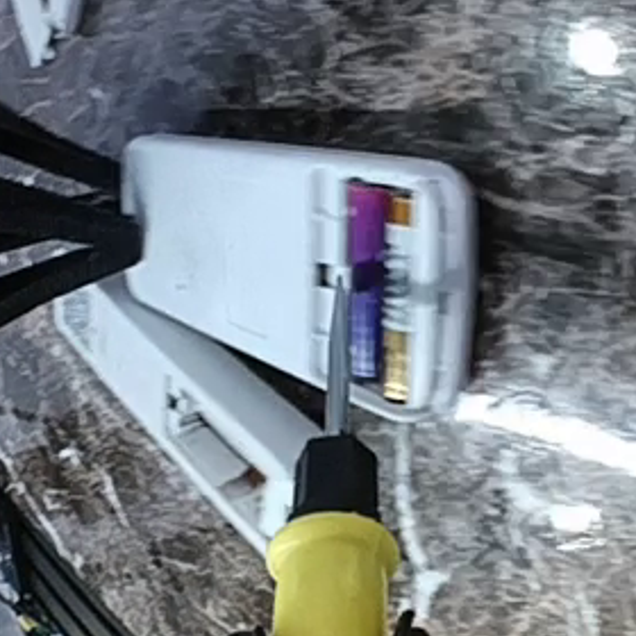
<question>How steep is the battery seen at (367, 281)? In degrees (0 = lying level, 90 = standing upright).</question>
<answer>1 degree</answer>
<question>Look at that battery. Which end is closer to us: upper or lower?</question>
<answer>Upper</answer>
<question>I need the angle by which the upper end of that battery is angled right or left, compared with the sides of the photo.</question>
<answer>1 degree right</answer>
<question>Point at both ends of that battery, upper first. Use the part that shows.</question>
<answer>(368, 182) and (365, 380)</answer>
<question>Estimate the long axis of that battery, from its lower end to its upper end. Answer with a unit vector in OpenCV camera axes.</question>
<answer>[0.00, -0.95, -0.30]</answer>
